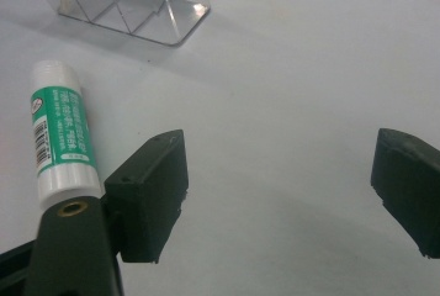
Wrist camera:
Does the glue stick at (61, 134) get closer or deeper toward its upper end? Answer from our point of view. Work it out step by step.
Ends: upper (51, 60); lower (69, 204)
Axis, lower to upper (right, down, forward): [-0.37, -0.77, 0.52]
Result: Deeper
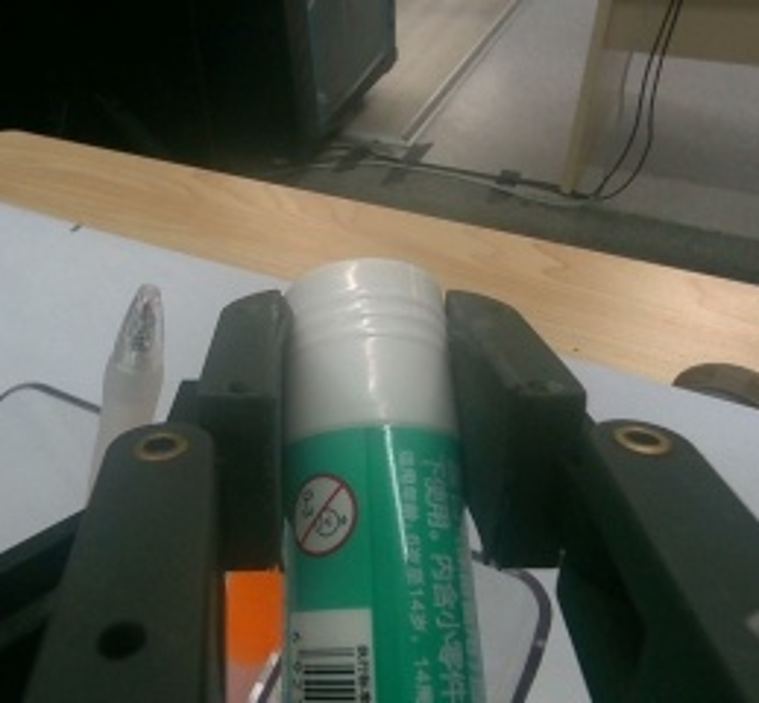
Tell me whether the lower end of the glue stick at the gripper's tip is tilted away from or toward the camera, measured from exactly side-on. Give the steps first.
Ends: lower (372, 702); upper (369, 258)
Axis, upper to lower (right, down, forward): [0.01, 0.89, -0.46]
Result: Toward the camera
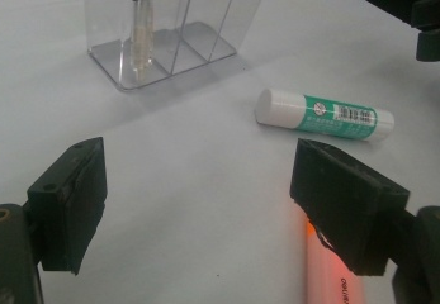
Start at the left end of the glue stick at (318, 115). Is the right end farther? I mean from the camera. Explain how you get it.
Ends: right (392, 128); left (256, 104)
Axis, left to right (right, down, forward): [0.95, 0.15, 0.28]
Result: Yep
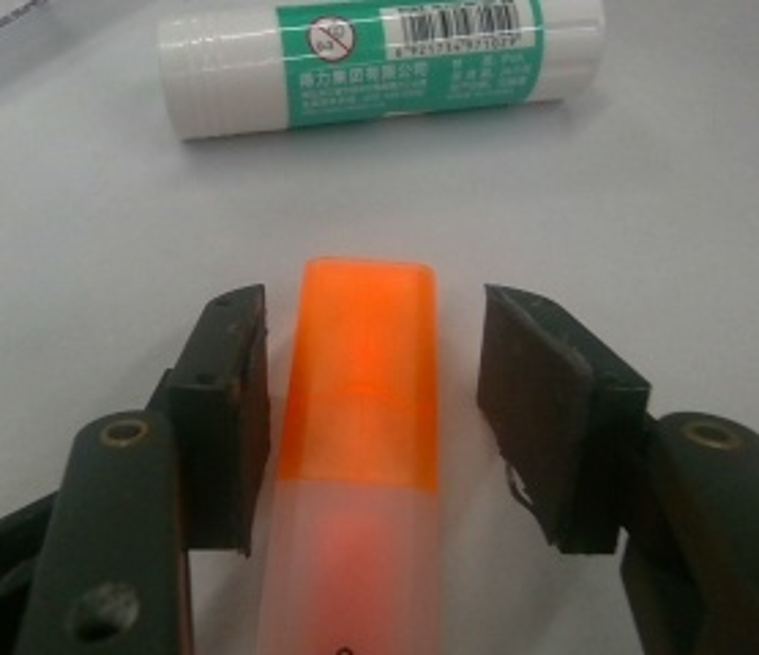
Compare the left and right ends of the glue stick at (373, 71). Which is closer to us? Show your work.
Ends: right (600, 57); left (163, 85)
Axis, left to right (right, down, forward): [0.98, -0.10, 0.18]
Result: The left end
